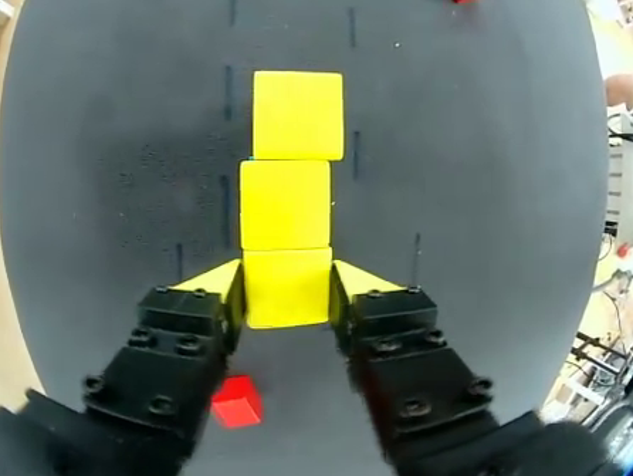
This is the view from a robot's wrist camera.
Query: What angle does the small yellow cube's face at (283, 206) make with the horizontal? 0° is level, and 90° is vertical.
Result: 1°
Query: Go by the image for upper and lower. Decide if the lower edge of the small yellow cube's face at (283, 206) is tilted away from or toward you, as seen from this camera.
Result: Away
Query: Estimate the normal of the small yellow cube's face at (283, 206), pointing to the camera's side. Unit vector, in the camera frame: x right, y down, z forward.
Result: (0.16, 0.26, -0.95)
